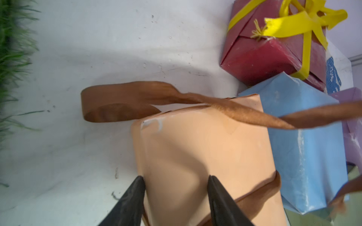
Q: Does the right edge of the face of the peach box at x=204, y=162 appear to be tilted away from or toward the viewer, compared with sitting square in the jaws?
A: away from the viewer
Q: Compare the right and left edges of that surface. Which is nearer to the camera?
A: the left edge
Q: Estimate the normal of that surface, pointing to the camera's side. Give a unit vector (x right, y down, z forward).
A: [0.45, -0.11, -0.89]
